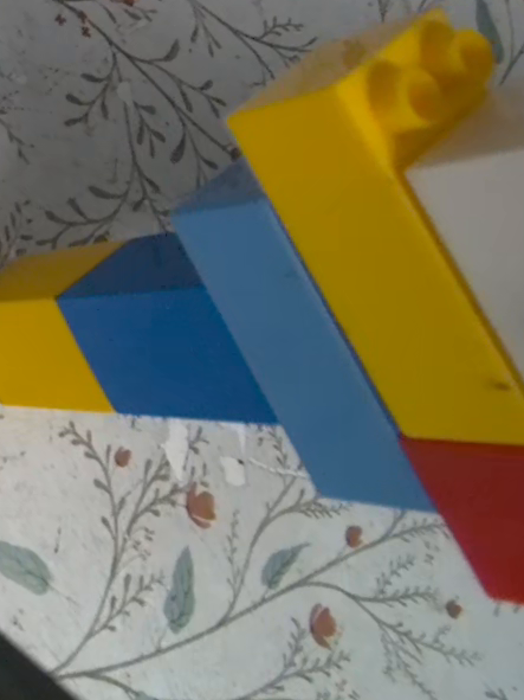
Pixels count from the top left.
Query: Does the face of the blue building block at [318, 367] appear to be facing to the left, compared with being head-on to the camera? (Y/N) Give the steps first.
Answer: Normal (right, down, forward): (-0.45, 0.49, -0.75)
Result: Y
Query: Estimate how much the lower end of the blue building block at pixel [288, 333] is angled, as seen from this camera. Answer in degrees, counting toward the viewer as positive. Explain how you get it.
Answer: Ends: lower [383, 516]; upper [205, 174]
Axis, upper to lower (right, down, forward): (0.33, 0.87, 0.37)
Result: -22
